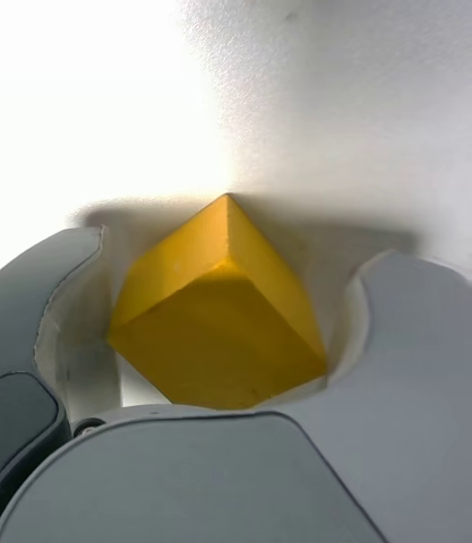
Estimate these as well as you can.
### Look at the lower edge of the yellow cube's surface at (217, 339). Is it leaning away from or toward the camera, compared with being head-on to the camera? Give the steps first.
Normal (right, down, forward): [0.07, 0.51, -0.86]
Result: Away

